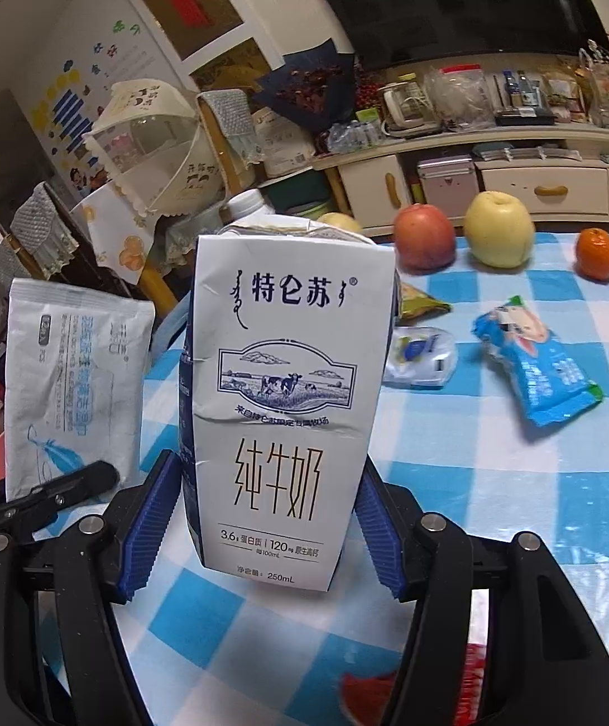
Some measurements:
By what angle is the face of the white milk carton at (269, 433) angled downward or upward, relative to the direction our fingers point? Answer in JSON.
{"direction": "down", "degrees": 3}

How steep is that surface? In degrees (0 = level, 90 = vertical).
66°.

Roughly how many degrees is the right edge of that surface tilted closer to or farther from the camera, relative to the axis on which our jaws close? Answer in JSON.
{"direction": "closer", "degrees": 9}

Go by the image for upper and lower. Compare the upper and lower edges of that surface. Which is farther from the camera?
The lower edge.

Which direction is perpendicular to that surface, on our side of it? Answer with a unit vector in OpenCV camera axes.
(-0.05, 0.28, -0.96)

